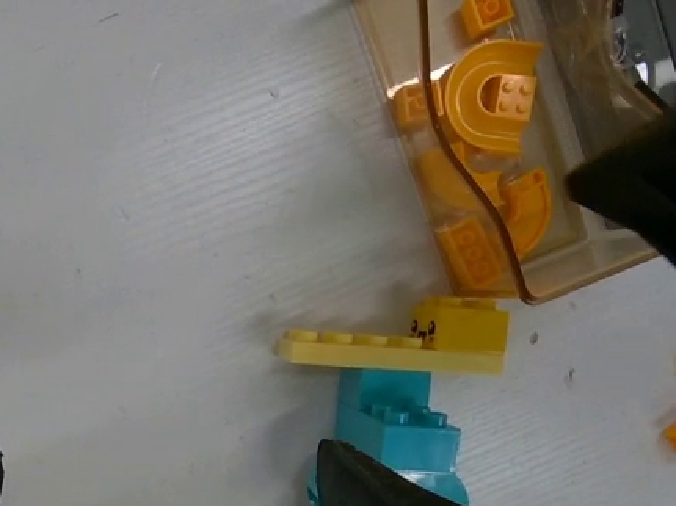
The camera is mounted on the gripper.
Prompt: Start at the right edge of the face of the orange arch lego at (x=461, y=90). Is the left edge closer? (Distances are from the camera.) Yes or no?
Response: Yes.

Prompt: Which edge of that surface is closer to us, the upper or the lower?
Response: Lower.

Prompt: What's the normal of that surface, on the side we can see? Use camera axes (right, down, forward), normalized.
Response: [0.20, -0.07, -0.98]

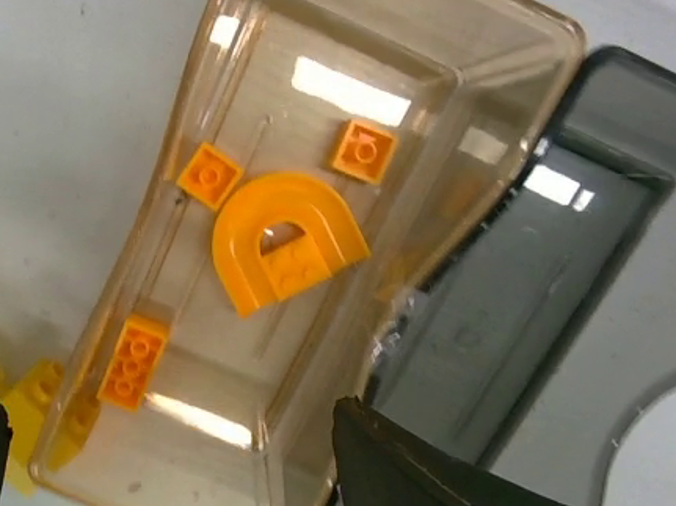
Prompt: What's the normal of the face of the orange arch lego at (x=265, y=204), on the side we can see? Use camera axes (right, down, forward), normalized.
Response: [0.11, 0.13, -0.99]

